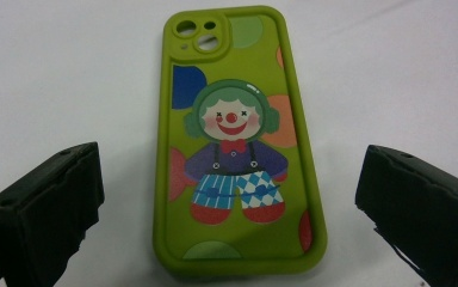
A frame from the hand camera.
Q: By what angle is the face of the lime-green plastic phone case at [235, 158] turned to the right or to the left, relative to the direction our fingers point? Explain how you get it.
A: Normal (right, down, forward): (0.01, -0.38, -0.92)
Fingers: (-0.09, -0.30, 0.95)
Result: 5° left
